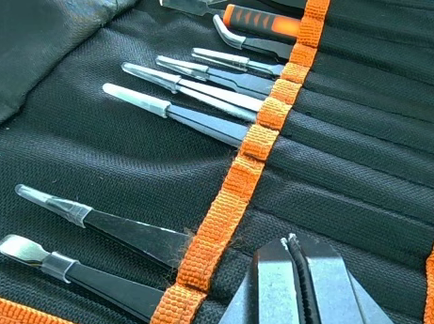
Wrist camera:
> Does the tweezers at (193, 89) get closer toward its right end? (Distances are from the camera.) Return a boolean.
true
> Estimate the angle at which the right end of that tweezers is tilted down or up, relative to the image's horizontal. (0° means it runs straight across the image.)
down by 18°
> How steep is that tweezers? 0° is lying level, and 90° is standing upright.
2°
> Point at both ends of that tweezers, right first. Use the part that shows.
(259, 112) and (121, 66)
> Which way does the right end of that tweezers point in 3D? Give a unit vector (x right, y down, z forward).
[0.91, 0.32, -0.26]
